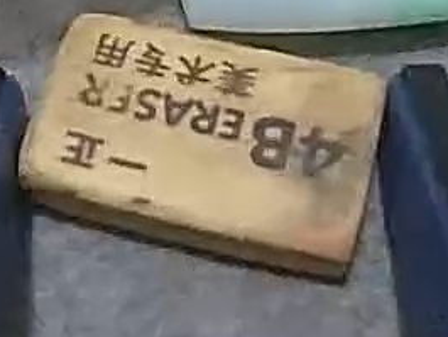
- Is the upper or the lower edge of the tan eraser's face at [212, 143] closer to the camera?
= the lower edge
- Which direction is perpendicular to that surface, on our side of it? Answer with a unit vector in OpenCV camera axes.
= [0.04, -0.28, -0.96]
